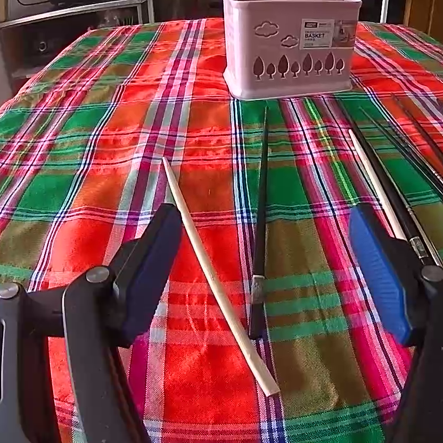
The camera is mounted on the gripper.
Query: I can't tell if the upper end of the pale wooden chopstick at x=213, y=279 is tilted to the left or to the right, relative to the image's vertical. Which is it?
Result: To the left
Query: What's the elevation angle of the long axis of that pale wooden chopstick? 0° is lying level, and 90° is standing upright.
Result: 0 degrees
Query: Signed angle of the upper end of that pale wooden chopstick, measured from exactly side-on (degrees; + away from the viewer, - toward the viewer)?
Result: 38
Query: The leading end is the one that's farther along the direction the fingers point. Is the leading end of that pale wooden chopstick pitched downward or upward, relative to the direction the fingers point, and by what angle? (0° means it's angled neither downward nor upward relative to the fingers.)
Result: Upward by 16 degrees
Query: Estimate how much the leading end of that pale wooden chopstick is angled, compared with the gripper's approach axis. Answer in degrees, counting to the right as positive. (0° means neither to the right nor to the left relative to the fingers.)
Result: -27
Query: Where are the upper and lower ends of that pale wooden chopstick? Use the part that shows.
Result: x=163, y=157 and x=273, y=394
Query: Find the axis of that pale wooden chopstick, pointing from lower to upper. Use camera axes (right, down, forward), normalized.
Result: [-0.34, -0.68, 0.65]
